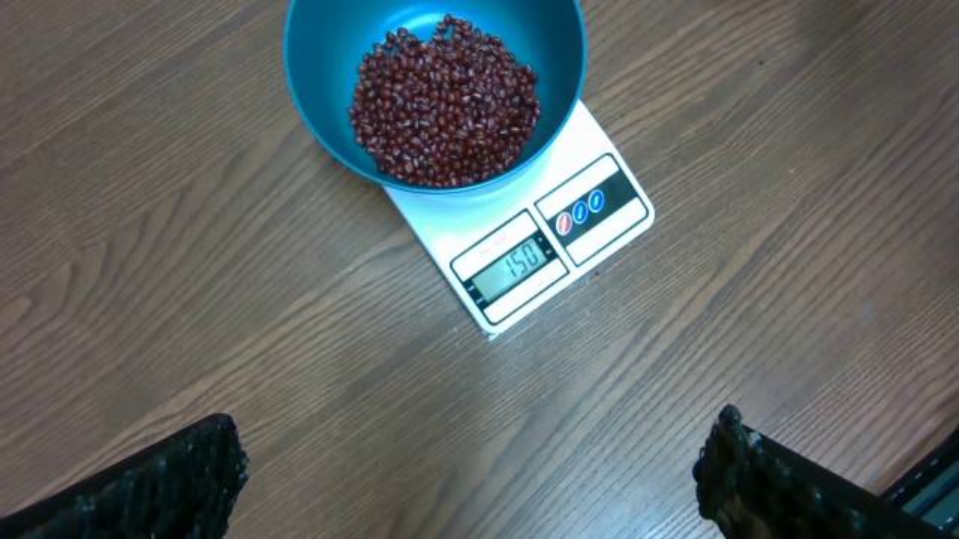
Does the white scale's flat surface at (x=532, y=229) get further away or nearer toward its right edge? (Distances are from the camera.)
Further away
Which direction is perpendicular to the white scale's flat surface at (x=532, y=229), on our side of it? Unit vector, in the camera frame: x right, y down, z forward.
[0.09, 0.00, -1.00]
